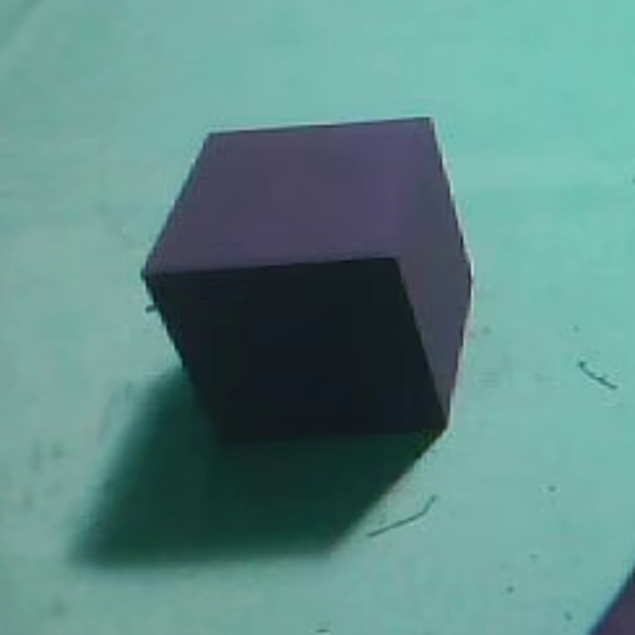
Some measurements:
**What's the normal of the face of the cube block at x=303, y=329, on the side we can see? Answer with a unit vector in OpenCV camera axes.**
(-0.19, 0.70, -0.69)

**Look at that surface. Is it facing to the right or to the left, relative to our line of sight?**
to the left

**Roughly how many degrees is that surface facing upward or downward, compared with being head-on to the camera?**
46 deg downward

